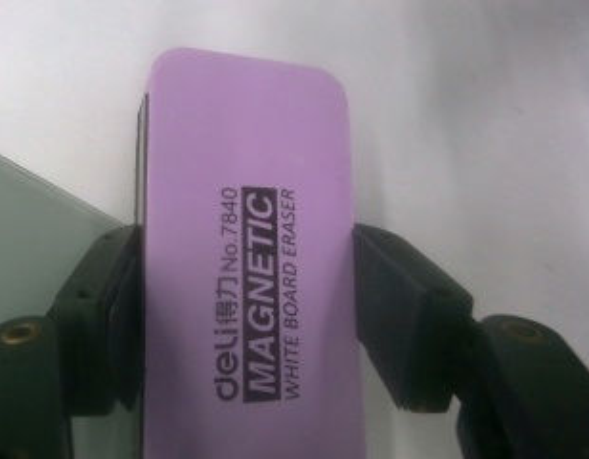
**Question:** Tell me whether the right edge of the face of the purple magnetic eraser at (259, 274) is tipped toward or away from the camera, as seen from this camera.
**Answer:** Away from the camera.

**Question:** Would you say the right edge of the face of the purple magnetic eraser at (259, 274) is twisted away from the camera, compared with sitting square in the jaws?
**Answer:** Yes.

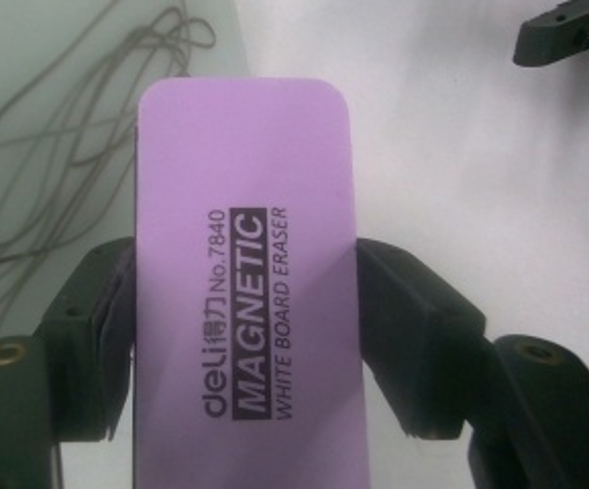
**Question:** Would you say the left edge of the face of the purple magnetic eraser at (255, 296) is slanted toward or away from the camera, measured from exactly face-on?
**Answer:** Toward the camera.

